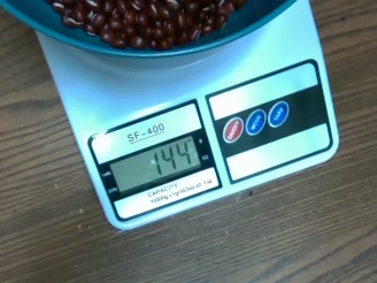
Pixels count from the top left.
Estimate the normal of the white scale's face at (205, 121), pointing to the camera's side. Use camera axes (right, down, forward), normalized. [0.14, 0.08, -0.99]
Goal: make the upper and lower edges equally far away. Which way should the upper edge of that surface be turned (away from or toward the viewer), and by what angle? turn it away from the viewer by 1 degree
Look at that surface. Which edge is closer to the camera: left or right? left
